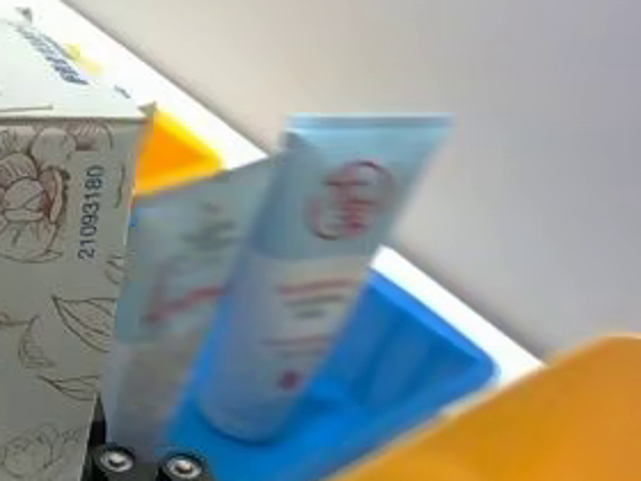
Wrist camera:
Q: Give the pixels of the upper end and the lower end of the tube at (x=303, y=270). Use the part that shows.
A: (x=382, y=95) and (x=228, y=434)
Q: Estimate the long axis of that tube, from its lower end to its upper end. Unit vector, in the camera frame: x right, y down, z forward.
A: (0.33, -0.80, -0.50)
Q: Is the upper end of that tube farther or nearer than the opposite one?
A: Nearer
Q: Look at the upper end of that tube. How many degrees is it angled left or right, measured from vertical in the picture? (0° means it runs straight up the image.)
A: Right by 24°
